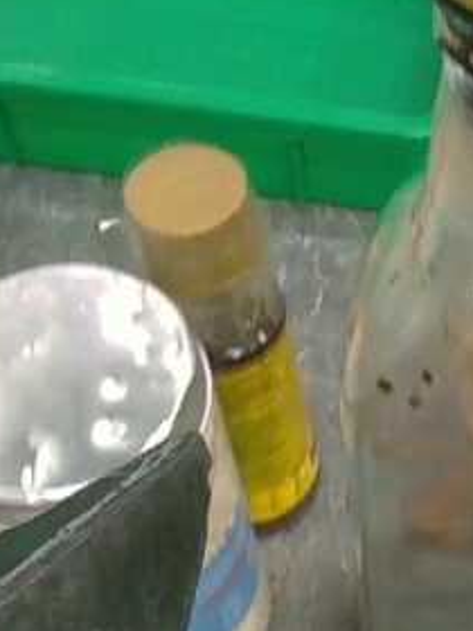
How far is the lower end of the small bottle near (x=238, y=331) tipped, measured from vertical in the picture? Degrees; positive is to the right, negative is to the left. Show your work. Ends: lower (x=299, y=514); upper (x=177, y=144)
Result: 18
